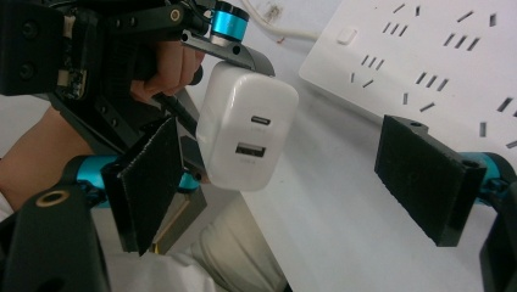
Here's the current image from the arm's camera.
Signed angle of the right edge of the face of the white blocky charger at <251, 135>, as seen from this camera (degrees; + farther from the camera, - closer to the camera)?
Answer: 7
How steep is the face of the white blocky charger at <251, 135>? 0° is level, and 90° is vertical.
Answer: 65 degrees
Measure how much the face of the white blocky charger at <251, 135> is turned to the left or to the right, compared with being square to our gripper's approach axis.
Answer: right by 8 degrees
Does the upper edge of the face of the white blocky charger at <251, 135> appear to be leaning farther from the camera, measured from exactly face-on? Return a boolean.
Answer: false
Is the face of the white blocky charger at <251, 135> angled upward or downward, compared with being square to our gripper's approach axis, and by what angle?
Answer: down by 2 degrees
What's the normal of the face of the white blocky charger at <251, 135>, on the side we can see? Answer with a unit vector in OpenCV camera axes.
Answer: [0.15, 0.34, -0.93]
